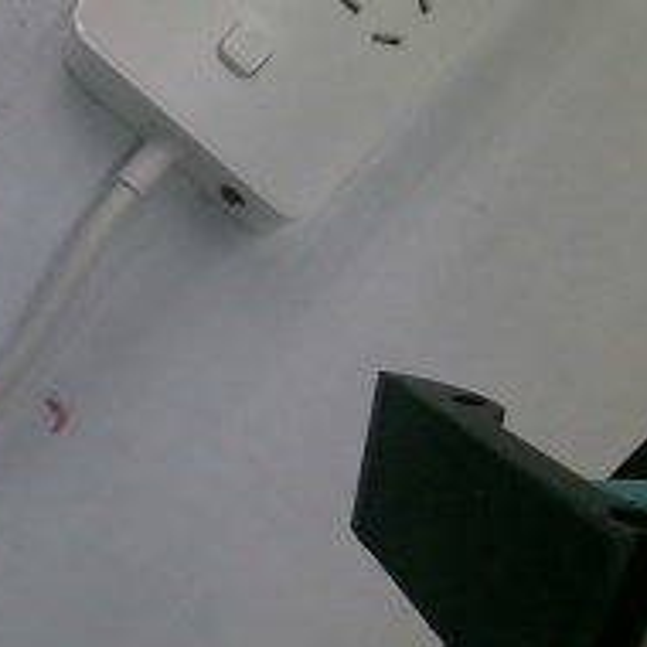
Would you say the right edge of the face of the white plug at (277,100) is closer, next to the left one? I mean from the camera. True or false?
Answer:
False
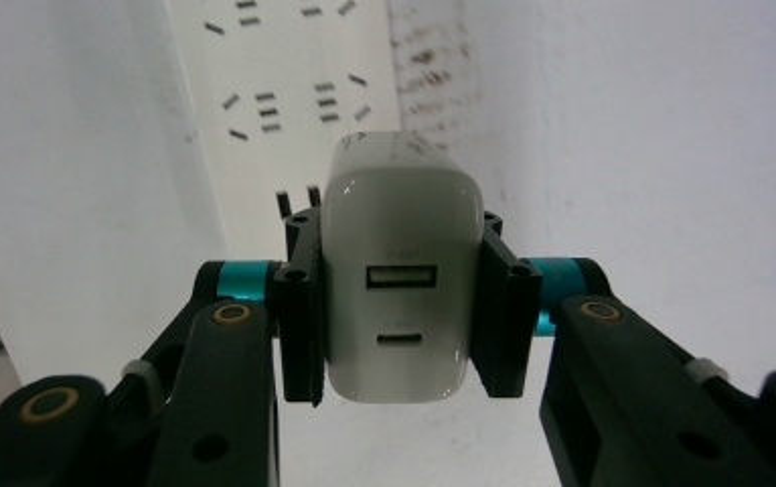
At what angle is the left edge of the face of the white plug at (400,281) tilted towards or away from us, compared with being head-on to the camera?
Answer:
Towards us by 7°
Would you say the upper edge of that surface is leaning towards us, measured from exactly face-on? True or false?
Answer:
True
